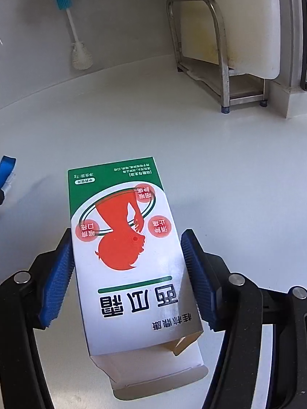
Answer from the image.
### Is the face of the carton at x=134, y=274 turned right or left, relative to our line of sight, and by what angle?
Right by 1°

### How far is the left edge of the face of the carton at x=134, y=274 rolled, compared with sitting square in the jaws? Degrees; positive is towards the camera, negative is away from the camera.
-1

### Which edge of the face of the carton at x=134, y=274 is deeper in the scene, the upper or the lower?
The upper edge

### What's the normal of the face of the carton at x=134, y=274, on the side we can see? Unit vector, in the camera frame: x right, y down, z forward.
(0.08, -0.53, -0.84)

